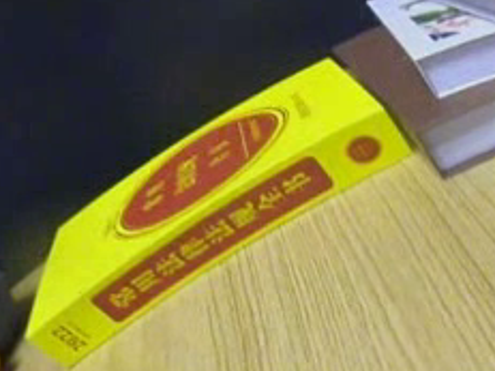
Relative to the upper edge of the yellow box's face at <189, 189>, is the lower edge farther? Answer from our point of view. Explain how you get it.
Normal (right, down, forward): x=-0.58, y=-0.73, z=-0.37
Result: no

